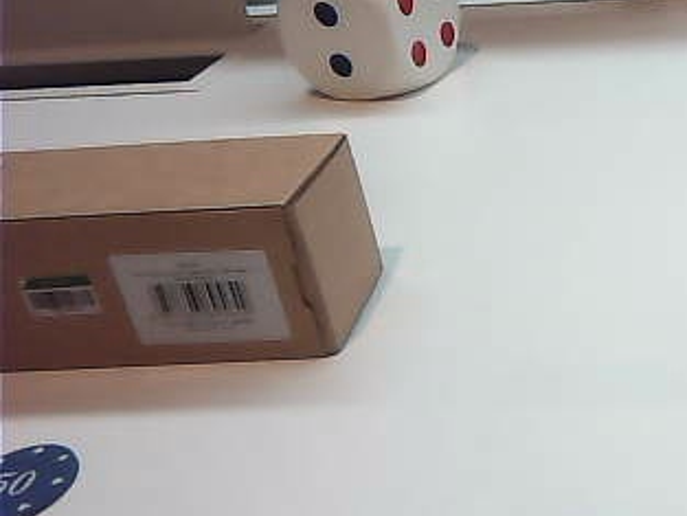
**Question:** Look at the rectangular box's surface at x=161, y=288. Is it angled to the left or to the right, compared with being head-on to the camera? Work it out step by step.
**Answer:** Normal (right, down, forward): x=-0.33, y=0.49, z=-0.81
Result: Left

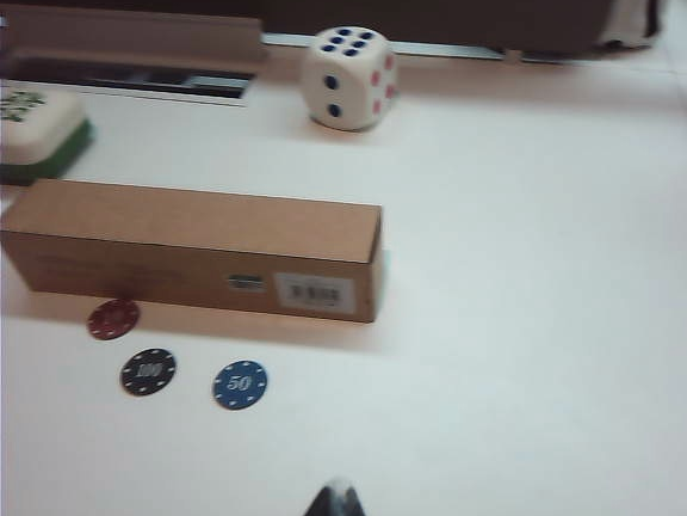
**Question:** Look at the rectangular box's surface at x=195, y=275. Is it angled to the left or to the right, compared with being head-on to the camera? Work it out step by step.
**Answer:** Normal (right, down, forward): x=-0.19, y=0.68, z=-0.71
Result: Left

